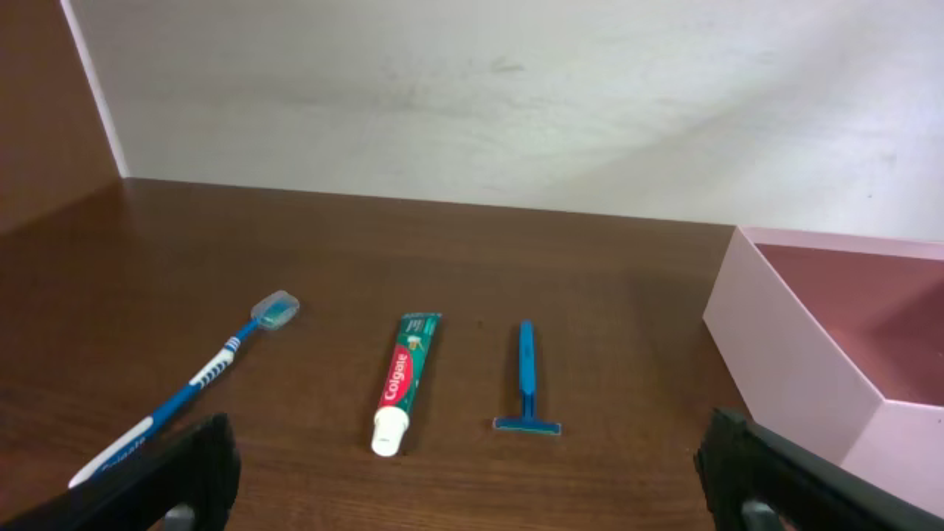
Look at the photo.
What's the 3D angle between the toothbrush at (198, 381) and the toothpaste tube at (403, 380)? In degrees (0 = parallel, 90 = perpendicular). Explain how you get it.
Ends: left (77, 493); right (291, 294)
Axis, right to left (right, down, forward): [-0.25, 0.47, -0.84]
Other ends: upper (423, 309); lower (381, 455)
Other axis, lower to upper: [0.07, -0.46, 0.89]
Result: 11°

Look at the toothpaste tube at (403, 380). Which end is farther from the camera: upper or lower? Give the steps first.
Ends: lower (381, 455); upper (423, 309)
Axis, upper to lower (right, down, forward): [-0.07, 0.46, -0.89]
Result: upper

